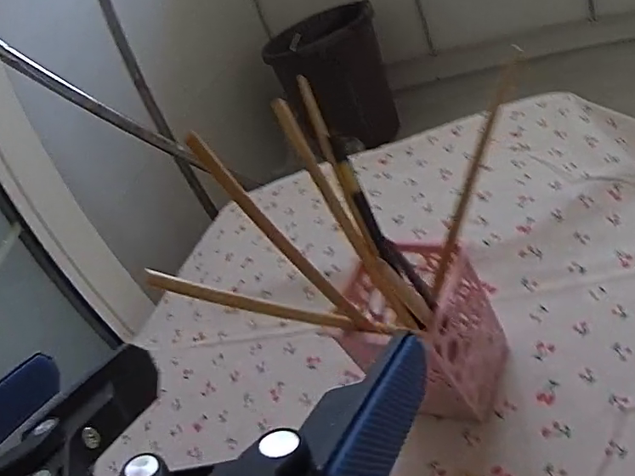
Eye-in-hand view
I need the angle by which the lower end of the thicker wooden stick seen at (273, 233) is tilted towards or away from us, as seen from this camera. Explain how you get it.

Ends: lower (367, 326); upper (188, 135)
Axis, upper to lower (right, down, forward): x=0.68, y=0.69, z=0.27
Result: 13° away from us

